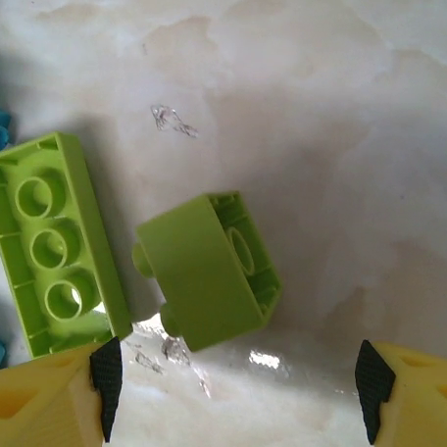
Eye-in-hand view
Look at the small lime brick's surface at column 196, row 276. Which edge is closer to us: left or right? Right
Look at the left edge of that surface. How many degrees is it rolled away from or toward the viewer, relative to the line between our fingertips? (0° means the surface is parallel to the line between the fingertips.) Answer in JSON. {"direction": "away", "degrees": 11}
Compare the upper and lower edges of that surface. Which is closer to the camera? Upper
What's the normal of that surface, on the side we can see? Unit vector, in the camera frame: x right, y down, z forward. [-0.21, 0.11, -0.97]
